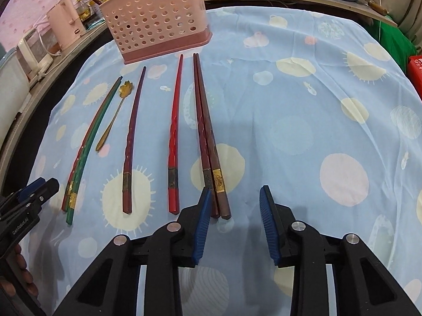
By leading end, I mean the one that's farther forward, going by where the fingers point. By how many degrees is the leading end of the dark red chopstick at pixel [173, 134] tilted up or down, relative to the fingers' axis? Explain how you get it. Ends: upper [182, 54]; lower [174, 214]
Axis, lower to upper (right, down, forward): [-0.09, -0.86, 0.51]
Fingers: [0.13, -0.31, 0.94]
Result: 42° up
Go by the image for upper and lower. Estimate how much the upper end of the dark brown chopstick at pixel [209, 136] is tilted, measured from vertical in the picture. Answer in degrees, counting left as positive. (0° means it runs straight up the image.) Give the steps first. Ends: upper [196, 53]; lower [226, 219]
Result: 10
